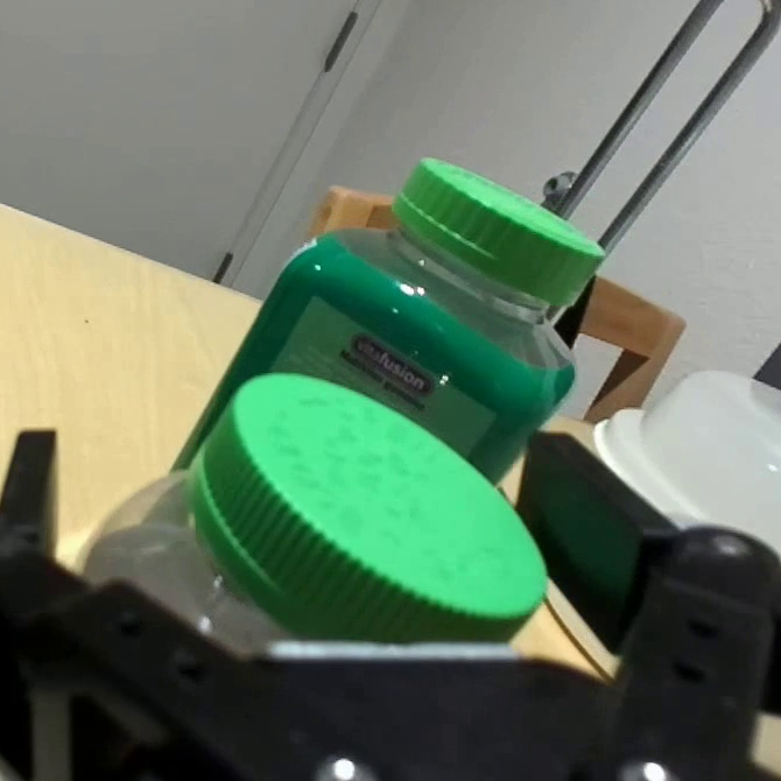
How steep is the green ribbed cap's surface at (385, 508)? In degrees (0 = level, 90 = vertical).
5°
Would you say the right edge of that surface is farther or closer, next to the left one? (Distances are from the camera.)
farther
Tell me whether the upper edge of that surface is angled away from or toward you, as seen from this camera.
away
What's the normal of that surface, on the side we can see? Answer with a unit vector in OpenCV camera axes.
[0.45, -0.79, -0.40]
